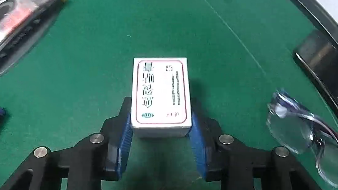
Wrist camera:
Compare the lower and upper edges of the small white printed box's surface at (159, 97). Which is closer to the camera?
Lower.
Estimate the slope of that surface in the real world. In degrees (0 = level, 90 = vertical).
2°.
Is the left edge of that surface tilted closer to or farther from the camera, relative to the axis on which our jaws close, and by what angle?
1° farther.
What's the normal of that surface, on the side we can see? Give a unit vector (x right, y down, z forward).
[0.03, -0.40, -0.92]
